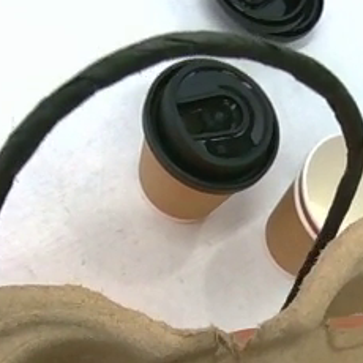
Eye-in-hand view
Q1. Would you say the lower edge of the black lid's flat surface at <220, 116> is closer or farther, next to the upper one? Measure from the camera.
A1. closer

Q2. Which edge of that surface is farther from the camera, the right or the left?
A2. the right edge

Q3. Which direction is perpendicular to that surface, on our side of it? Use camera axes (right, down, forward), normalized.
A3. [0.27, -0.37, -0.89]

